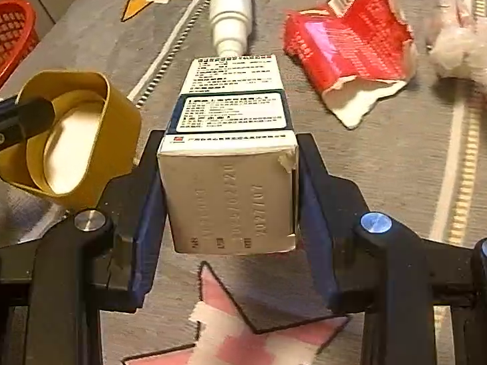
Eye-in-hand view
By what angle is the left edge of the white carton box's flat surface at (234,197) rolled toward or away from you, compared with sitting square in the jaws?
3 deg away
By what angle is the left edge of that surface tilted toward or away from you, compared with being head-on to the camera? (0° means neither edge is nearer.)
2 deg away
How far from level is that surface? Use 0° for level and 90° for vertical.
60 deg
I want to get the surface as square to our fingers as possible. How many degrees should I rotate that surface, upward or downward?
Turn it 2 deg down
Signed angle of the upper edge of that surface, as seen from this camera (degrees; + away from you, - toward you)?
-36
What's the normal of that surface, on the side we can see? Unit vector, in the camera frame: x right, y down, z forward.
[-0.01, 0.55, -0.83]
